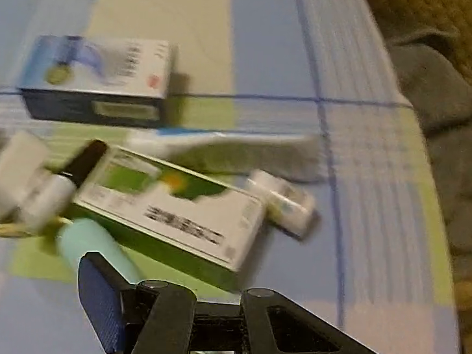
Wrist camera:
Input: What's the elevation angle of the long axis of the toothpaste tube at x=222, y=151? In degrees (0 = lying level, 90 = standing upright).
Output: 2 degrees
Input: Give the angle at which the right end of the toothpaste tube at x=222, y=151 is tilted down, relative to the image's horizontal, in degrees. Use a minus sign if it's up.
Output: 6
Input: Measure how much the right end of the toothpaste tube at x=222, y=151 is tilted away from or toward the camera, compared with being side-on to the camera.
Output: toward by 3 degrees
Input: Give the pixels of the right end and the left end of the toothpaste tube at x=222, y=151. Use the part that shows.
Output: x=320, y=161 and x=122, y=141
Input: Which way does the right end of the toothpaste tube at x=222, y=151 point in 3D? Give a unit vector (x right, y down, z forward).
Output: (0.99, 0.11, -0.01)
